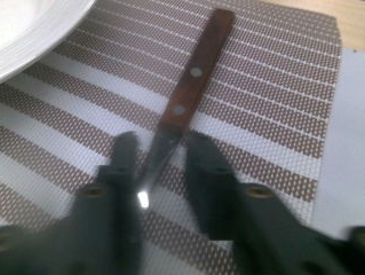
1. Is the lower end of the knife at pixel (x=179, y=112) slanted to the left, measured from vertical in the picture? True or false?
True
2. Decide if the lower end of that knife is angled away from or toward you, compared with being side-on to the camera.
Toward
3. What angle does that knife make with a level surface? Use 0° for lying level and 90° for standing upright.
3 deg
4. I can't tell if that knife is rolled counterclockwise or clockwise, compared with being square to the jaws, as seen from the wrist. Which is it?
CW
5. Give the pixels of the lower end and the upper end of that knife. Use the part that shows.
(x=137, y=203) and (x=226, y=9)
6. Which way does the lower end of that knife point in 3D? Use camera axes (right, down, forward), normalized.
(-0.34, 0.81, -0.48)
